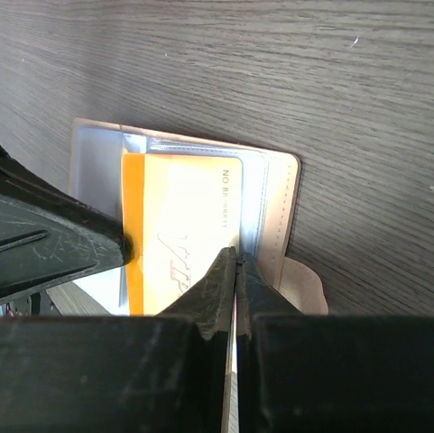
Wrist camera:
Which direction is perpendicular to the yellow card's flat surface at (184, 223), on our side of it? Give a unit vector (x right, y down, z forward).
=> x=-0.47, y=0.15, z=-0.87
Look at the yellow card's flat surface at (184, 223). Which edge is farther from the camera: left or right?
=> the left edge
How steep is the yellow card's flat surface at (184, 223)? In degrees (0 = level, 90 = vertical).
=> 20°
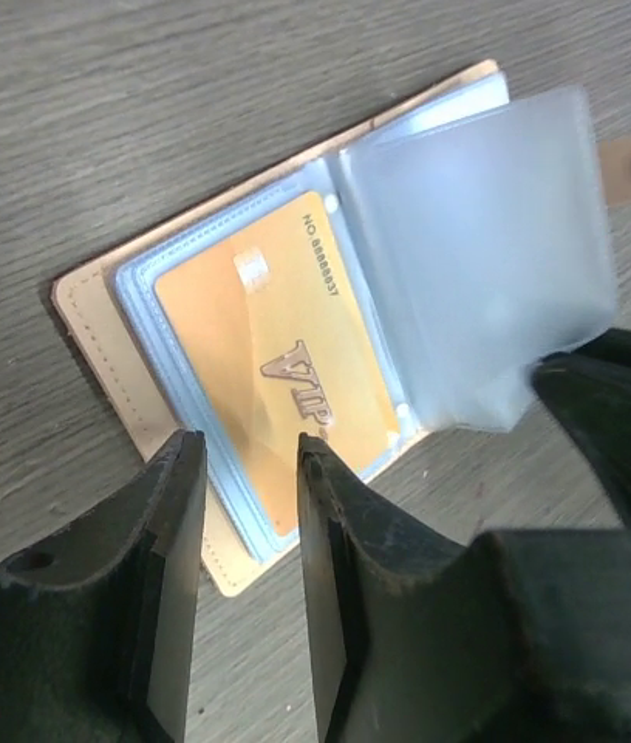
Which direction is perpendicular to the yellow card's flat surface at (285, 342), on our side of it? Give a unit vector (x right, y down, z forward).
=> x=0.56, y=0.16, z=-0.81
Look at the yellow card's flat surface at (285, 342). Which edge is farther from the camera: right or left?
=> the right edge
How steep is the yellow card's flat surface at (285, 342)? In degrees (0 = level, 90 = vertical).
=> 2°
